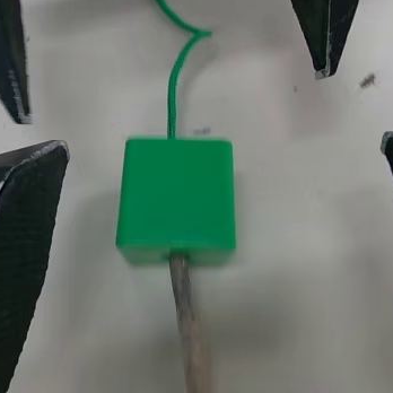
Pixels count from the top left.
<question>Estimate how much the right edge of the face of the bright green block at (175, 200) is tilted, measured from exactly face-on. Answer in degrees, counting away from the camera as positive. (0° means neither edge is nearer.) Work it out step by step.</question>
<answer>Normal (right, down, forward): (0.05, -0.27, -0.96)
Result: 0</answer>
